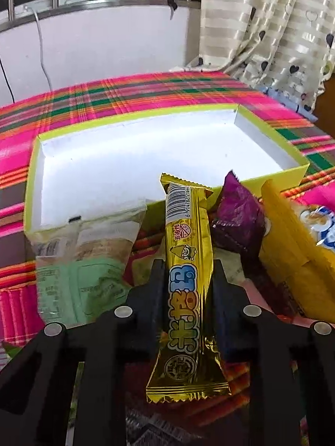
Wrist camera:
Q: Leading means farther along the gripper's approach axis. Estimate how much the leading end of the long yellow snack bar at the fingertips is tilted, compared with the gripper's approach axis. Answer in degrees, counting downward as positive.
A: -36
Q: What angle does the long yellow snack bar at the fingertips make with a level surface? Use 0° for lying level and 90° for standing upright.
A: 4°
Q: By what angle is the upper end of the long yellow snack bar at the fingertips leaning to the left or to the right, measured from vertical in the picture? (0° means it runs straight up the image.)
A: 0°
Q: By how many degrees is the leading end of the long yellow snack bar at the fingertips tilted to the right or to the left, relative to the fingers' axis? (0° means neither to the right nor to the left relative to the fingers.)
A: Right by 1°
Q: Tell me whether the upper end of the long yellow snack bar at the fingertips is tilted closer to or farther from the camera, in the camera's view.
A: Farther
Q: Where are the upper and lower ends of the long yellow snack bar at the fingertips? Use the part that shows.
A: (x=188, y=174) and (x=187, y=403)
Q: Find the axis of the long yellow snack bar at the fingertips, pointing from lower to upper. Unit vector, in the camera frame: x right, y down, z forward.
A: (0.06, -0.82, 0.57)
